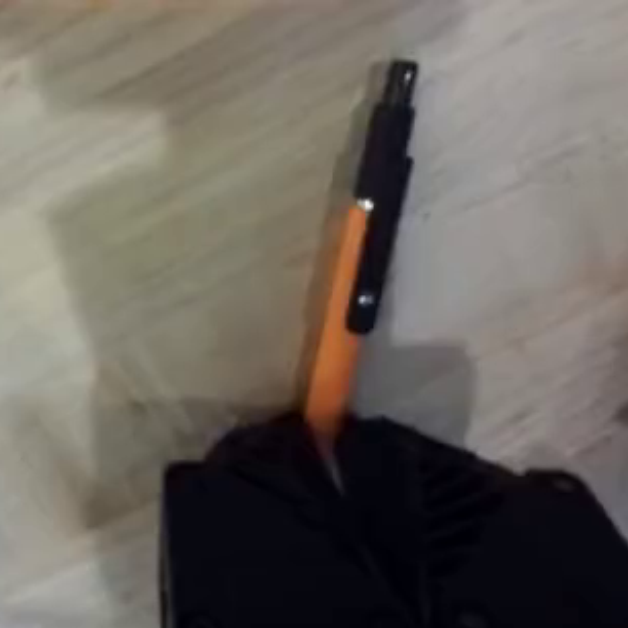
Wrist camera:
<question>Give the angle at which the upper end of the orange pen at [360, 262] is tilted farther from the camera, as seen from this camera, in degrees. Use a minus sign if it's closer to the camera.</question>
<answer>-8</answer>
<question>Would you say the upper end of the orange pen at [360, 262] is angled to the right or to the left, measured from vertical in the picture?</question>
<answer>to the right</answer>
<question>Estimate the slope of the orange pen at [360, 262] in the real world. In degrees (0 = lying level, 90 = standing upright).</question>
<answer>0 deg</answer>
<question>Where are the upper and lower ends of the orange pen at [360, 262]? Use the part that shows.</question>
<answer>[409, 62] and [316, 443]</answer>
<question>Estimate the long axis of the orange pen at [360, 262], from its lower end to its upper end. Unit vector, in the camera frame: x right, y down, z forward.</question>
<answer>(0.21, -0.96, -0.20)</answer>
